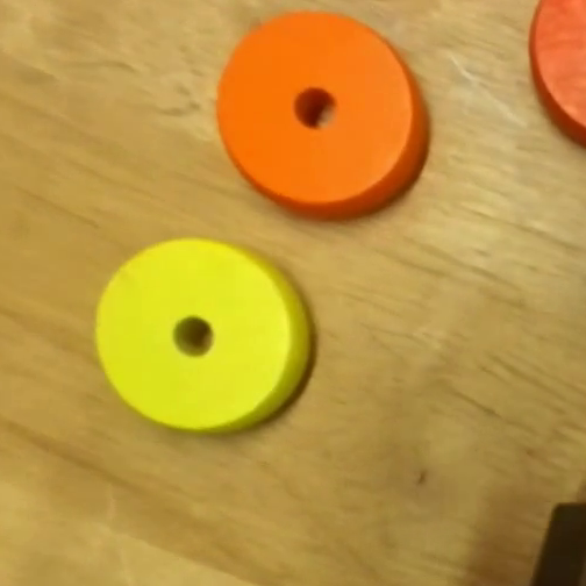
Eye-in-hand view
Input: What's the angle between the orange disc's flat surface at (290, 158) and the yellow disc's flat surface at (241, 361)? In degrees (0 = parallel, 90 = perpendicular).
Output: 0°
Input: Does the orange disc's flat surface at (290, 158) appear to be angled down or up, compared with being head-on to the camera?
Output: up
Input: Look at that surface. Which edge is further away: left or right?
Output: left
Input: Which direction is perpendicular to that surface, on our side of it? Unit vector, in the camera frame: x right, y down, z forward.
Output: x=-0.32, y=-0.11, z=-0.94
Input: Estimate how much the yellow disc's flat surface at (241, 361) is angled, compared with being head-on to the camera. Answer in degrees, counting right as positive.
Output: -22
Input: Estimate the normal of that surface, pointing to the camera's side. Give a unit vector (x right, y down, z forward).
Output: x=-0.32, y=-0.10, z=-0.94
